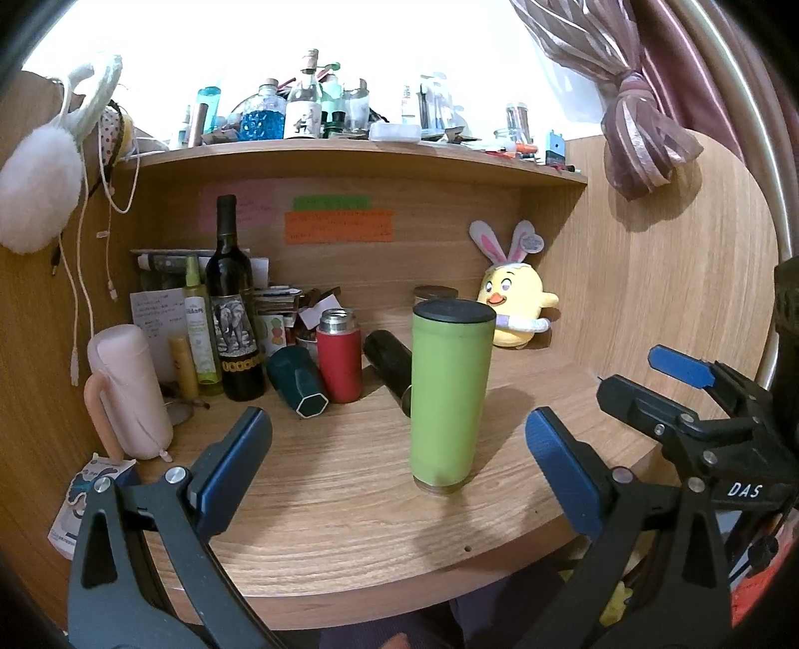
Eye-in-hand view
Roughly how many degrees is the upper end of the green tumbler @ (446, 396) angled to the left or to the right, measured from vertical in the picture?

5° right.

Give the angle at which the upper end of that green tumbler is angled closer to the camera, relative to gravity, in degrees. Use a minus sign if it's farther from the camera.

0

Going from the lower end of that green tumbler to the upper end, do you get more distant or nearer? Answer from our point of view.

Nearer.

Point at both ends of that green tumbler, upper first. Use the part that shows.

(452, 298) and (436, 492)

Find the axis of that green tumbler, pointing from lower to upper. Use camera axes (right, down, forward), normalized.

[0.00, -0.95, -0.31]

